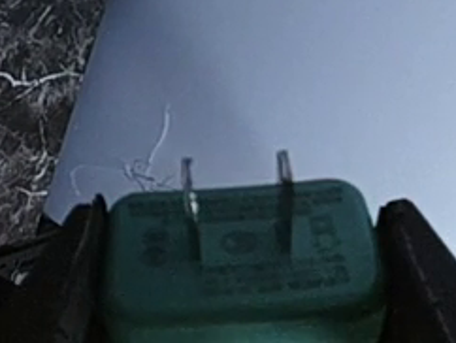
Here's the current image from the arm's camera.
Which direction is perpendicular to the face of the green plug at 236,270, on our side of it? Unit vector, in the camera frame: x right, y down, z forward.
[-0.08, -0.39, -0.92]
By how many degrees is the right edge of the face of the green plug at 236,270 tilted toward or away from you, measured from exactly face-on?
toward me by 4 degrees
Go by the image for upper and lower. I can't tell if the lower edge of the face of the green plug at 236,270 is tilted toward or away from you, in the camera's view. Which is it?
toward me
